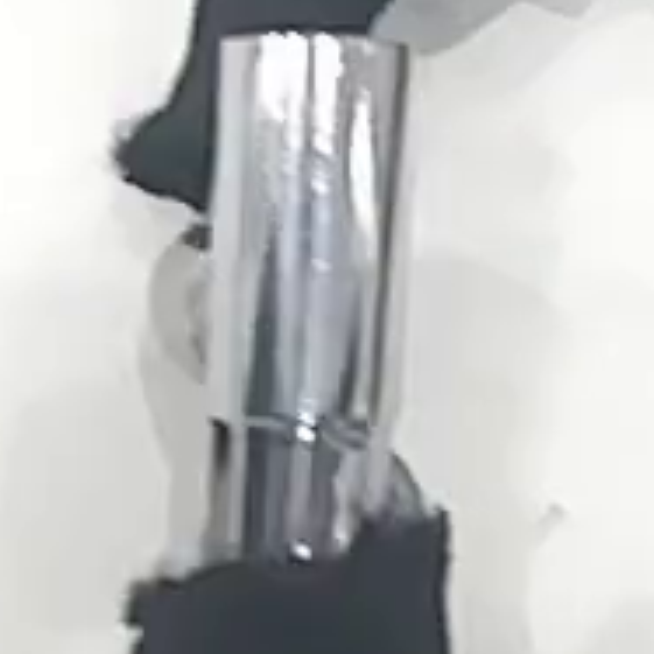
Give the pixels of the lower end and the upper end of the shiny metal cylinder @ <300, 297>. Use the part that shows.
<290, 565> and <309, 32>
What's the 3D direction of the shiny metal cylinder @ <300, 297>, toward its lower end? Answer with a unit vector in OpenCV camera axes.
[-0.04, 1.00, 0.04]
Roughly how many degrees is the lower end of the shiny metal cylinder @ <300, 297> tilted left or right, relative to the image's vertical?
Left by 2 deg.
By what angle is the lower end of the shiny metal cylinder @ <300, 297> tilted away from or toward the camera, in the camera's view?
Away by 2 deg.
